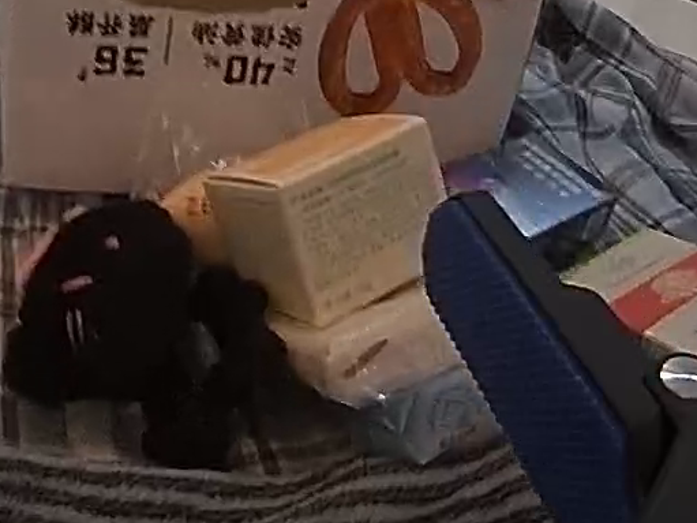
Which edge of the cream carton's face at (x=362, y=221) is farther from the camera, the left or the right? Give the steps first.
Normal (right, down, forward): (0.51, 0.16, -0.84)
Result: the right edge

